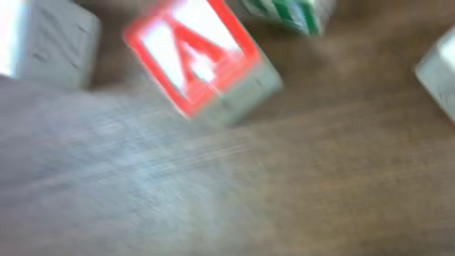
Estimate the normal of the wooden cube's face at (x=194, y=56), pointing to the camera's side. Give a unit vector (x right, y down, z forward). x=-0.35, y=-0.07, z=-0.93
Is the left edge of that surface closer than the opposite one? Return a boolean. False
